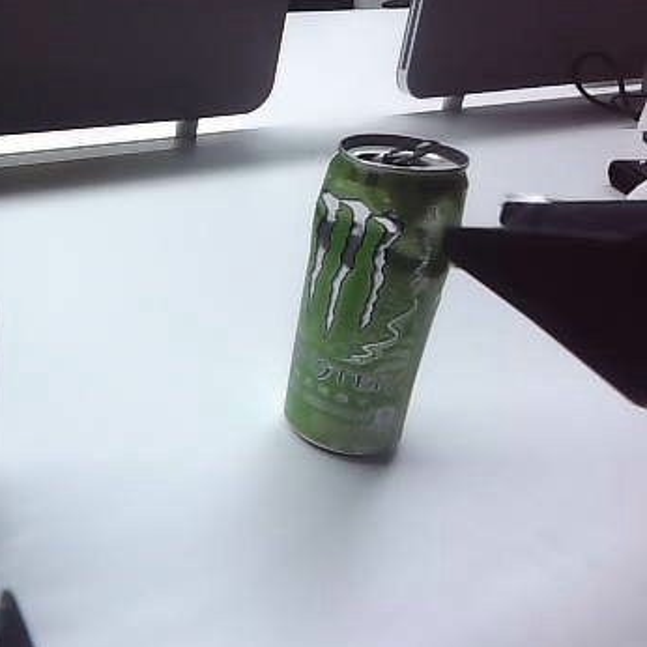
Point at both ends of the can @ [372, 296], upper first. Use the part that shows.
[406, 136] and [338, 452]
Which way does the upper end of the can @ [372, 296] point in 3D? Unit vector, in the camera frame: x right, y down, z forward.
[0.16, -0.85, -0.50]
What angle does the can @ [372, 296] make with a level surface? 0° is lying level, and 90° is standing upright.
86°
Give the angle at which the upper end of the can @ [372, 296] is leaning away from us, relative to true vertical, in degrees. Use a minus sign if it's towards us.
-4
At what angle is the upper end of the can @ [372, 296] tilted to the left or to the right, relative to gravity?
0°
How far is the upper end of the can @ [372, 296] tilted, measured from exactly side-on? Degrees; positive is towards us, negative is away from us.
29
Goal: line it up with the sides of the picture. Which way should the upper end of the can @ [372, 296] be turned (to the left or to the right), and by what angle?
turn it 12° to the left
